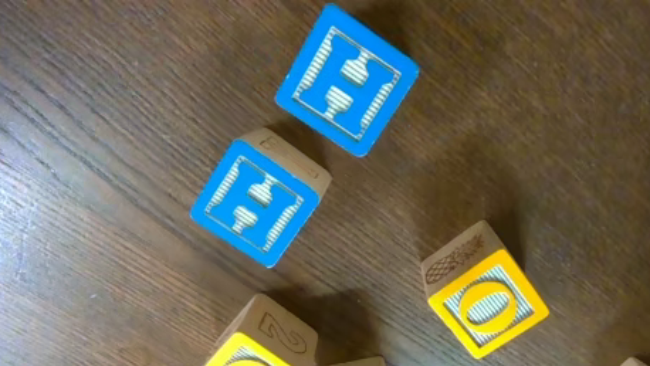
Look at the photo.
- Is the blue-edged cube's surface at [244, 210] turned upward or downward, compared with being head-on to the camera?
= down
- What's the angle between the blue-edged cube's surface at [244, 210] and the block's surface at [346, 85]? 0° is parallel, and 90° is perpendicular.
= 2 degrees
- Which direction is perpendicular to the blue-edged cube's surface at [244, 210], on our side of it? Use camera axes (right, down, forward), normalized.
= (-0.12, 0.22, -0.97)
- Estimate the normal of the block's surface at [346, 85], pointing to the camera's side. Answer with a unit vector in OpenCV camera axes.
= (-0.14, 0.24, -0.96)
